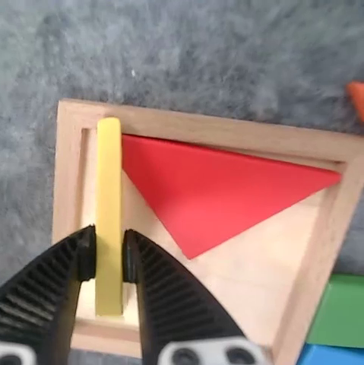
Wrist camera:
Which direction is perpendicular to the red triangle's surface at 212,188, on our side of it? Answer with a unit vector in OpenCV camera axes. [0.05, 0.38, -0.92]
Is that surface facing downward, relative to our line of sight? yes
